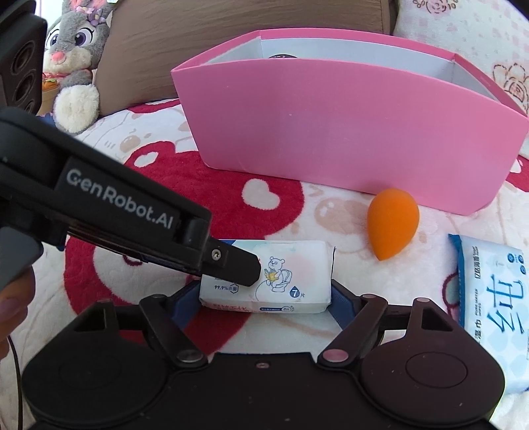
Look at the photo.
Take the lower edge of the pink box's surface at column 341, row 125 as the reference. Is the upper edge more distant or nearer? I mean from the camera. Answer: Nearer.
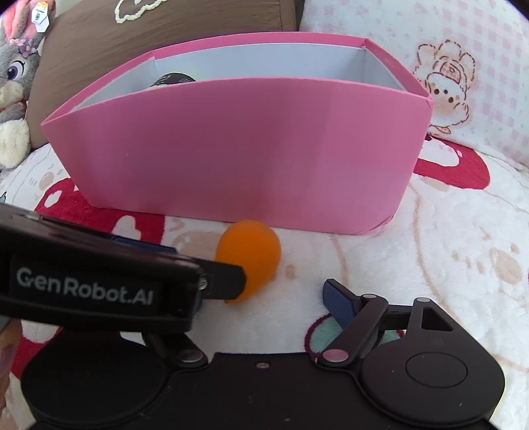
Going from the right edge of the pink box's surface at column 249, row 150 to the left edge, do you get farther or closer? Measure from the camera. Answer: Farther.
